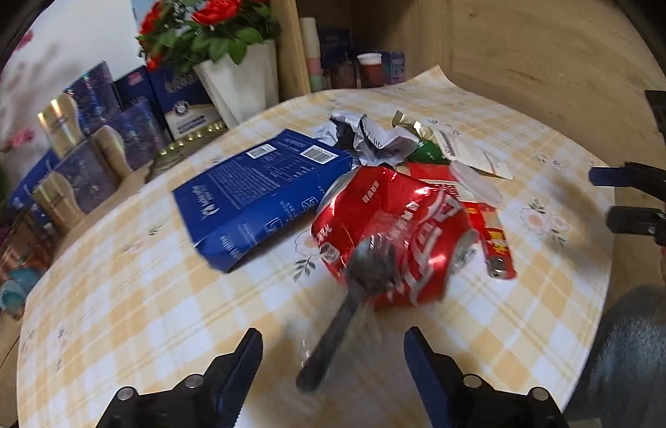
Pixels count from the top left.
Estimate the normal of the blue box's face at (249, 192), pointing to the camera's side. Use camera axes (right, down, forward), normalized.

[-0.09, -0.76, -0.64]

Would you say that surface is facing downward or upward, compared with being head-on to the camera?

up

